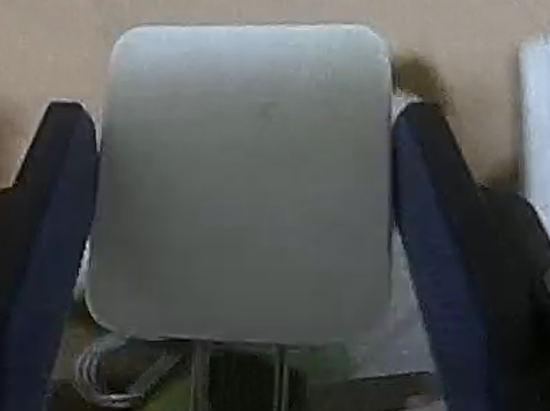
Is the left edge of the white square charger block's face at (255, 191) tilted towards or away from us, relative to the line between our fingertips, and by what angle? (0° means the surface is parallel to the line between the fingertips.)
Away by 4 deg

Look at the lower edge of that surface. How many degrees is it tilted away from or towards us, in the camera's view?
Towards by 2 deg

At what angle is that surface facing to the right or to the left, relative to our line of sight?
Left by 3 deg

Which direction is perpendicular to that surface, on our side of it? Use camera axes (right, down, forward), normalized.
[-0.04, -0.02, -1.00]

